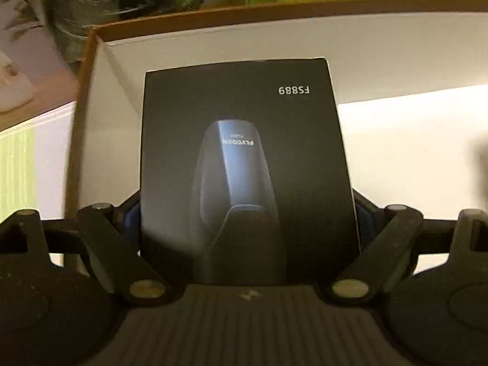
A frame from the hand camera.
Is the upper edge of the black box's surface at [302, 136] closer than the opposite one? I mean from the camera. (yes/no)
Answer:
No
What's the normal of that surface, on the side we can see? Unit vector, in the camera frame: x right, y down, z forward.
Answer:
x=-0.02, y=-0.19, z=-0.98
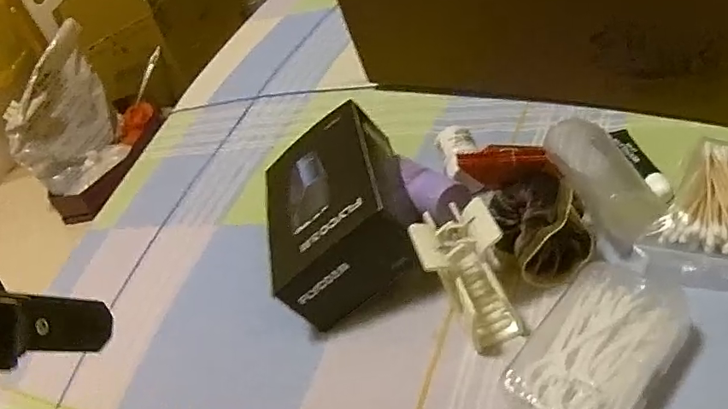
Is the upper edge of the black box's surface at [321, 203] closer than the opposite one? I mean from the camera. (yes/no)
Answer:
No
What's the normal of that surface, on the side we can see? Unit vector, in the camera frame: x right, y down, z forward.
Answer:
x=-0.62, y=-0.57, z=-0.54
